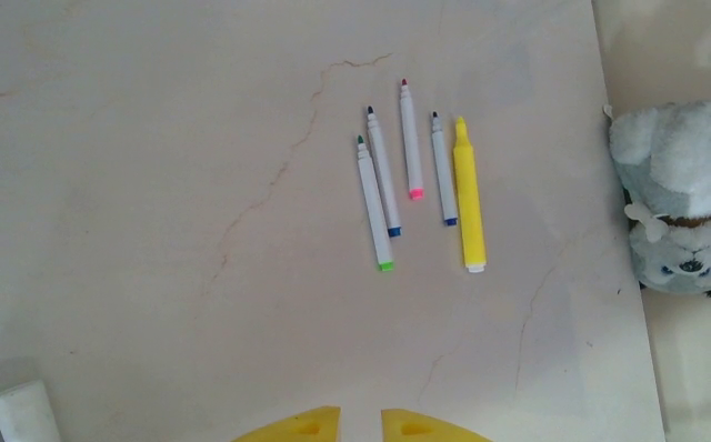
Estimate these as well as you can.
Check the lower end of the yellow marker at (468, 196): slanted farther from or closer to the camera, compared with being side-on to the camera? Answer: closer
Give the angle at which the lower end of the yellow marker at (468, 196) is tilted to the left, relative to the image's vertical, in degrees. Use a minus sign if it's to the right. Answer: -7
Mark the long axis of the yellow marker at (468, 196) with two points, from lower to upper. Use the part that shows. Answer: (477, 272) and (458, 117)
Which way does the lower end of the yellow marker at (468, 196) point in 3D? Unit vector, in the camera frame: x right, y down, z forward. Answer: (0.10, 0.98, -0.18)
